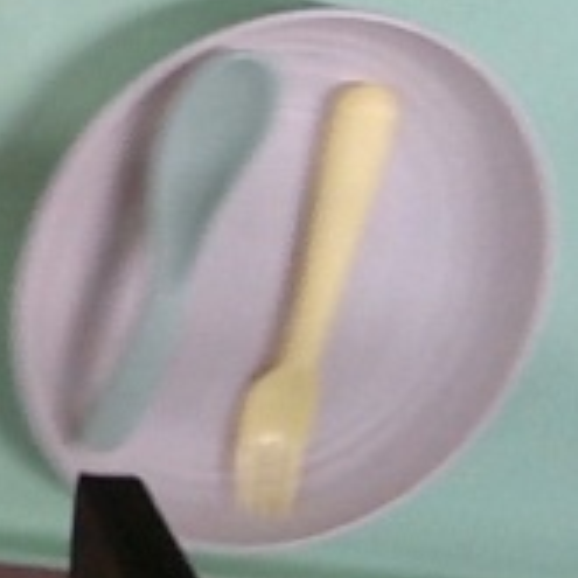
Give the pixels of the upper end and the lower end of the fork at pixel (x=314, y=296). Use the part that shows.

(x=373, y=83) and (x=253, y=514)

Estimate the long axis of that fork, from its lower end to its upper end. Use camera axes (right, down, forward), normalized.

(0.27, -0.92, -0.27)

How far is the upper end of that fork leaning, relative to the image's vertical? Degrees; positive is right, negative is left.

16

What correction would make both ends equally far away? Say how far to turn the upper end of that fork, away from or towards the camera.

Turn it 16 deg away from the camera.

